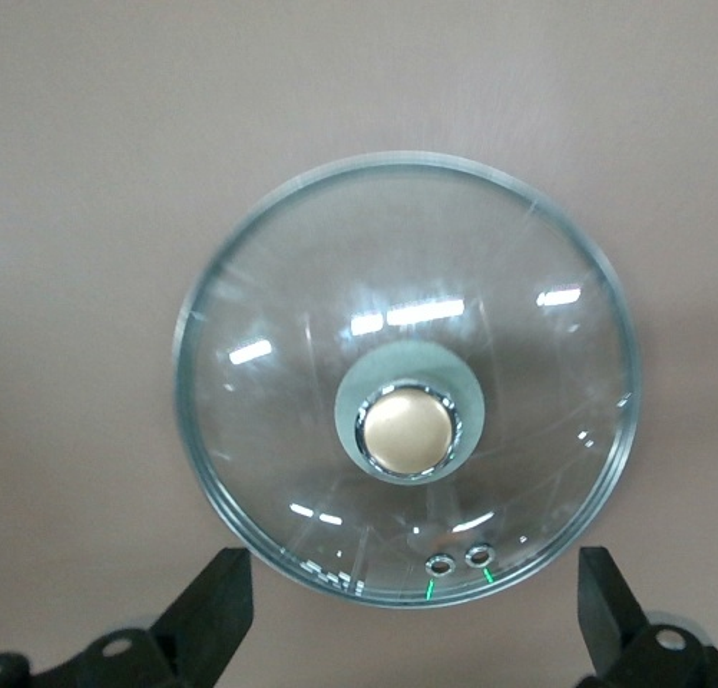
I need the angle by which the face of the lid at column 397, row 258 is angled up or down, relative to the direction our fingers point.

4° down

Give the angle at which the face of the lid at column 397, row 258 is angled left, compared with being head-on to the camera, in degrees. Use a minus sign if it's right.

3

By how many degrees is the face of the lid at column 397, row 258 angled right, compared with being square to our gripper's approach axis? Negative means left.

2

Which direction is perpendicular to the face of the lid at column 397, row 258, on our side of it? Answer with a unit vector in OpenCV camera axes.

x=-0.12, y=0.14, z=-0.98

